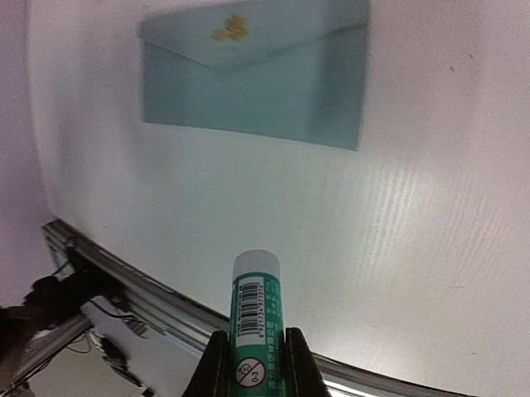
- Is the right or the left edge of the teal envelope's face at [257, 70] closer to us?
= right
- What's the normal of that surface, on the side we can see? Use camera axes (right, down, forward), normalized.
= x=-0.40, y=0.39, z=-0.83
